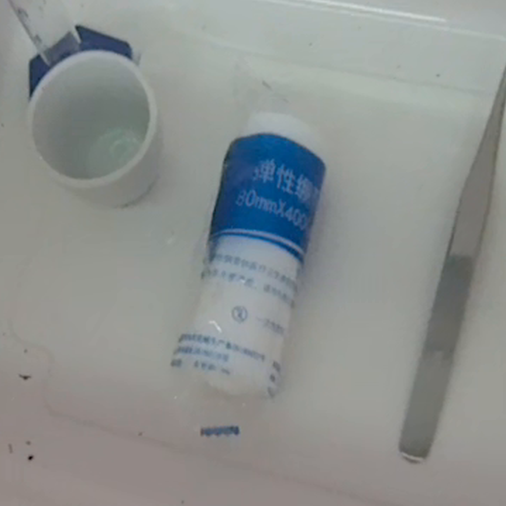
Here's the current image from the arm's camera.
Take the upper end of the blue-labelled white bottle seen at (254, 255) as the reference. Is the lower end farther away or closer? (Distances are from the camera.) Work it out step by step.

Ends: lower (224, 393); upper (285, 113)
Axis, upper to lower (right, down, forward): [-0.22, 0.93, -0.28]
Result: Closer.

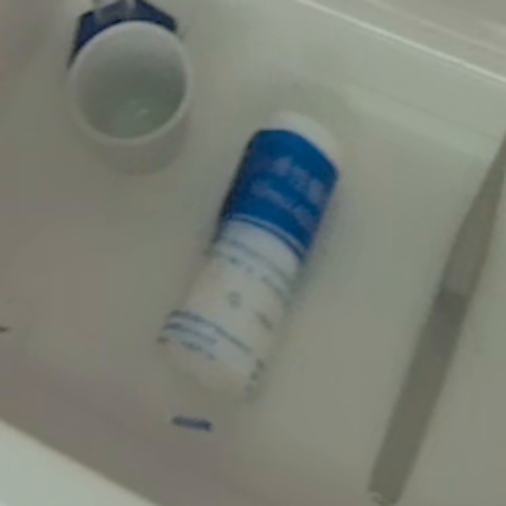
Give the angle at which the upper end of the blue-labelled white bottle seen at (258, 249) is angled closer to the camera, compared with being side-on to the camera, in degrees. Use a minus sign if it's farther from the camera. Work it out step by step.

Ends: upper (309, 118); lower (203, 389)
Axis, lower to upper (right, down, forward): [0.39, -0.87, 0.30]
Result: -18

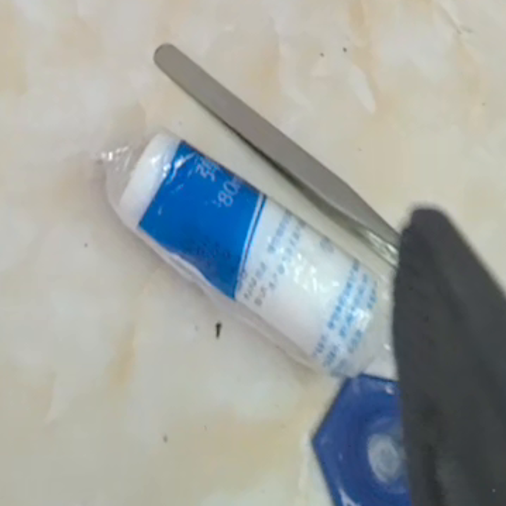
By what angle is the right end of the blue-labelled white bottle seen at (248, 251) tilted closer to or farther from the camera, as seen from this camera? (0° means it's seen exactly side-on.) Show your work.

Ends: right (393, 360); left (118, 152)
Axis, left to right (right, down, forward): [0.85, 0.52, 0.00]
Result: 0°.

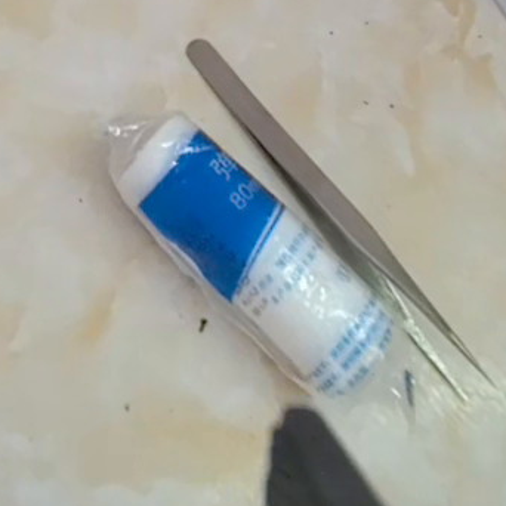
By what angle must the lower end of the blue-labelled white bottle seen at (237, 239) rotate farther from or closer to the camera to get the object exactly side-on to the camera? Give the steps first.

Ends: lower (372, 377); upper (117, 115)
Axis, upper to lower (right, down, forward): [0.74, 0.68, 0.00]
Result: Turn it farther from the camera by 1°.

